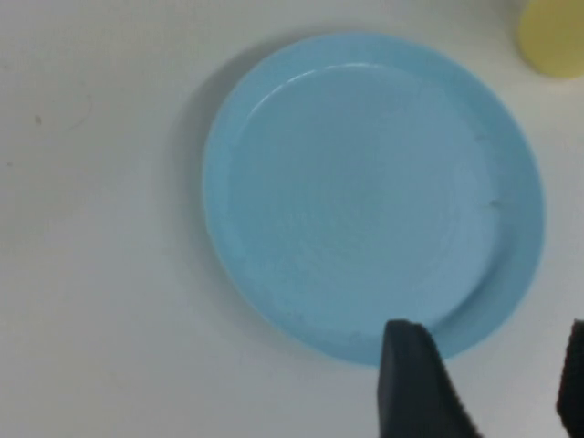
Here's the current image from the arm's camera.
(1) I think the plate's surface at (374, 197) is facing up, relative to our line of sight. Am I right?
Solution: Yes.
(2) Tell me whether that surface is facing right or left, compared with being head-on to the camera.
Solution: Right.
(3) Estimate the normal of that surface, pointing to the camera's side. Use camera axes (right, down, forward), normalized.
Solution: x=0.14, y=-0.26, z=-0.95
